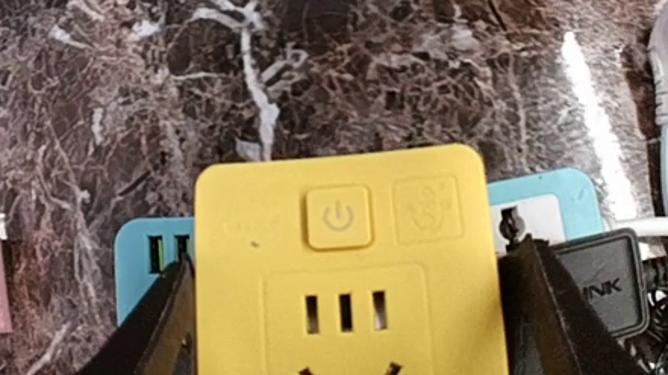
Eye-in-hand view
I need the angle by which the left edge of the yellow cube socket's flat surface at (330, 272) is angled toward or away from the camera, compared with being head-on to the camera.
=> away from the camera by 4°
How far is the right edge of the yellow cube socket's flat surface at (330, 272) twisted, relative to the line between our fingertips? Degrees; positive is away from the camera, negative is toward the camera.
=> -4
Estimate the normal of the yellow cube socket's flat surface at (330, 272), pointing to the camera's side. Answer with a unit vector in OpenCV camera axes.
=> [-0.06, -0.25, -0.97]
